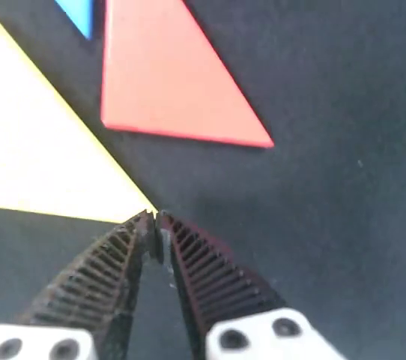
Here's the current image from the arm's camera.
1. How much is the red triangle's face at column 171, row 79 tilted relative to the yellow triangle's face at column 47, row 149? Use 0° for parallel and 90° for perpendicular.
2 deg
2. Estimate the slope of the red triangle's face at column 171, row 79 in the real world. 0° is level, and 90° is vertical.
2 deg
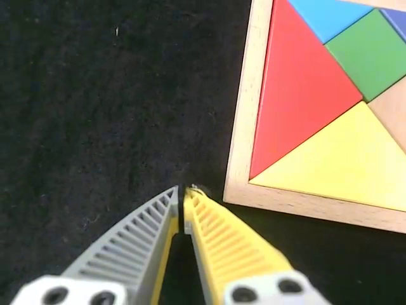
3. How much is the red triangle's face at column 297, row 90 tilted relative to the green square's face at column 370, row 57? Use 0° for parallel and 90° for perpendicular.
2 deg
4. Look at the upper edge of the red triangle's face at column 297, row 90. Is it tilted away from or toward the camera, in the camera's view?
Away
